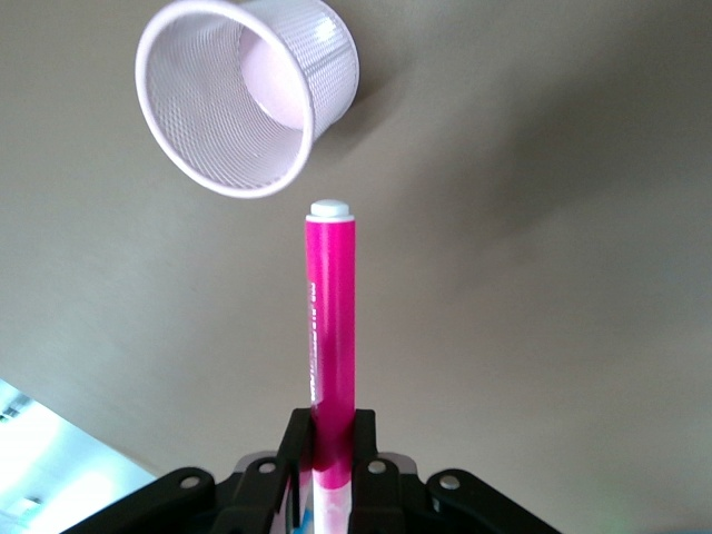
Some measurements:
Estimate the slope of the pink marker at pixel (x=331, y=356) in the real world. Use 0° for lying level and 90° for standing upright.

20 degrees

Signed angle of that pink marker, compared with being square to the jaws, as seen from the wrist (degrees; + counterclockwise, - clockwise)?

-2

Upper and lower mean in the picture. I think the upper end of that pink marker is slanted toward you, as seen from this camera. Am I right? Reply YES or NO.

YES

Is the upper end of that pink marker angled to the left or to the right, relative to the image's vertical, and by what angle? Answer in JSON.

{"direction": "none", "degrees": 0}

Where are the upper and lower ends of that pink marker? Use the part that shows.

(x=332, y=200) and (x=331, y=533)

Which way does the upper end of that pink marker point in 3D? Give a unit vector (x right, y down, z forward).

x=0.02, y=-0.97, z=-0.24

